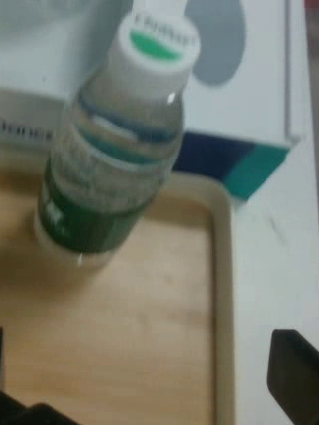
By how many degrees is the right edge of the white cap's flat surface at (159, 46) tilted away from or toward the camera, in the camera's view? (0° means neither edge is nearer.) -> 19° away from the camera
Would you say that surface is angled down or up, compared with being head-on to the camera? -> Up
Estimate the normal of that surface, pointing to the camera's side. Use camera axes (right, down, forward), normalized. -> (0.28, -0.38, -0.88)
